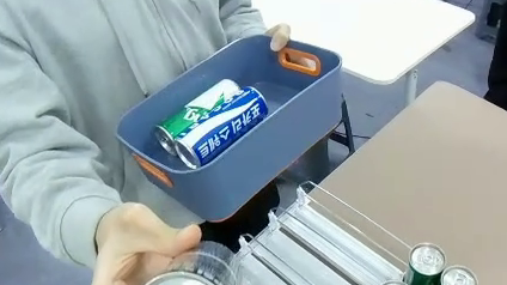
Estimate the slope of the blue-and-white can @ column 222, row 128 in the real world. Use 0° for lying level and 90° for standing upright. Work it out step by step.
Ends: right column 263, row 97; left column 182, row 160
Axis, left to right (right, down, forward): [0.70, -0.57, 0.43]
Up: [-0.17, -0.73, -0.67]
Result: 0 deg
